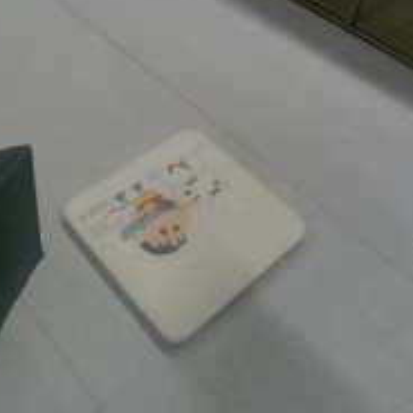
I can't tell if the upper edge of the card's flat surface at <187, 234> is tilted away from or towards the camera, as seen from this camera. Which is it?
Away
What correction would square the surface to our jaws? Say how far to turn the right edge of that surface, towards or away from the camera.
Turn it 2 degrees towards the camera
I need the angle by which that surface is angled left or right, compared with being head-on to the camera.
2 degrees right
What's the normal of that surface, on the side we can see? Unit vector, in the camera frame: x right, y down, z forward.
(0.07, -0.54, -0.84)
